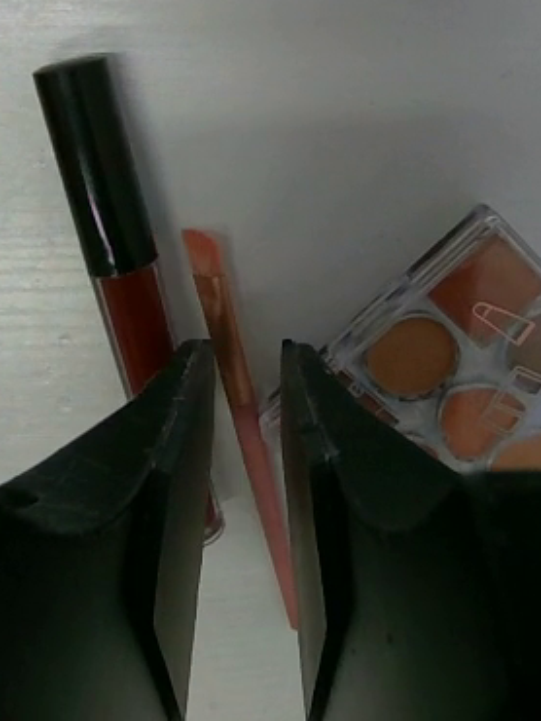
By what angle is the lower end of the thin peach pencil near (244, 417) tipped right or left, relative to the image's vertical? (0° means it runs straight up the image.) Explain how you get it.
Ends: lower (296, 626); upper (197, 226)
Result: 14° right
